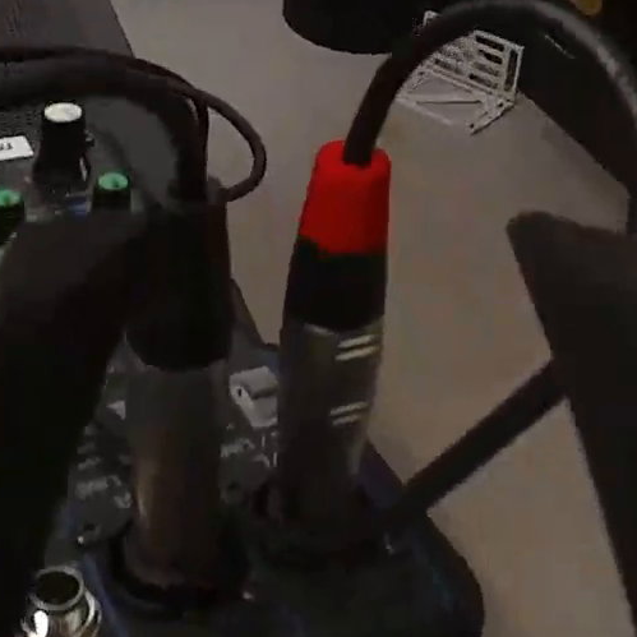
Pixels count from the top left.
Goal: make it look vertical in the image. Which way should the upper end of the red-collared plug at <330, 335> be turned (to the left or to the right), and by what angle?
turn it to the left by 6 deg
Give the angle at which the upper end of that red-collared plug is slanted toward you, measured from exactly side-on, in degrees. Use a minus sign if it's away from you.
33
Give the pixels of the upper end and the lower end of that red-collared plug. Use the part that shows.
<350, 143> and <308, 540>
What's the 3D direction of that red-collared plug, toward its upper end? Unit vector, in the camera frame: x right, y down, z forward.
x=0.09, y=-0.85, z=-0.52
